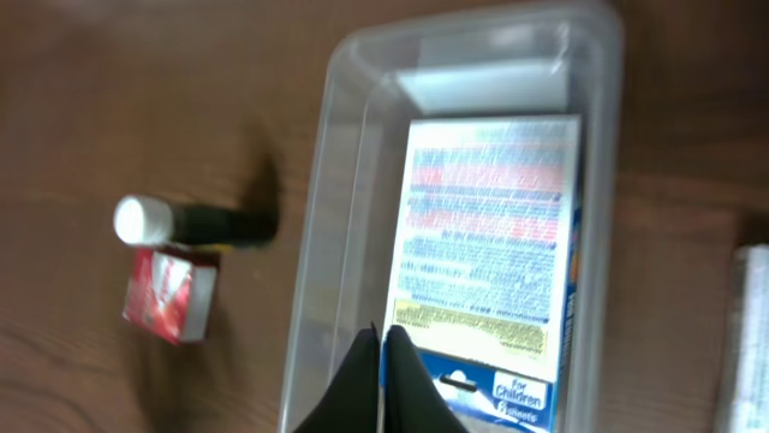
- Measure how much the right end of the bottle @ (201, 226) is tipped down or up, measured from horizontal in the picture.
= Down by 5 degrees
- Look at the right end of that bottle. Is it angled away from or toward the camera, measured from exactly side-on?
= Away
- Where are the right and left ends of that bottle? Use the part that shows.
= (276, 233) and (113, 218)
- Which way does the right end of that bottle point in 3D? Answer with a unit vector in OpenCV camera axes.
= x=0.55, y=0.11, z=0.83
